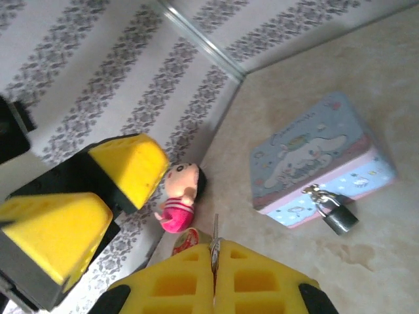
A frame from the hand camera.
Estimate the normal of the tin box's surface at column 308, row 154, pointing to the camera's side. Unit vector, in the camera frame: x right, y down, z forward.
x=-0.76, y=-0.49, z=-0.43
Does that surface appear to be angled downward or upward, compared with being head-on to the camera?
Upward
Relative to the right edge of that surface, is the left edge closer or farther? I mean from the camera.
Farther
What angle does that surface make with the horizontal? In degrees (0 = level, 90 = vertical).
1°
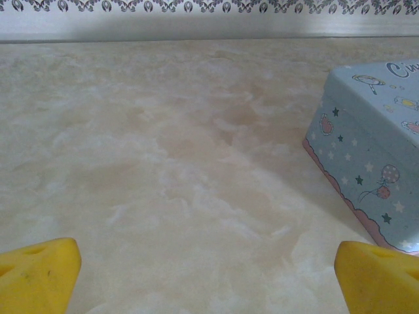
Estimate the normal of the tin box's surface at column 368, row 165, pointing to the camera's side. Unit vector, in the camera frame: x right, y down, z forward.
x=-0.96, y=0.19, z=-0.21
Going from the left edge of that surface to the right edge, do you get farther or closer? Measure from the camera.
Closer
